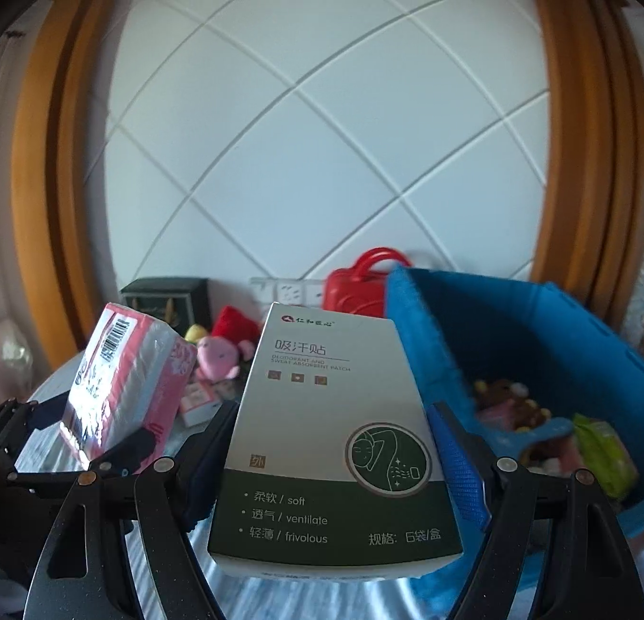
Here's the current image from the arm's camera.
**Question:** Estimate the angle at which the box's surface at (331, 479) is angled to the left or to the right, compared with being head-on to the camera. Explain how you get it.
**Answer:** Normal (right, down, forward): (0.14, -0.87, -0.47)
Result: Right by 10°.

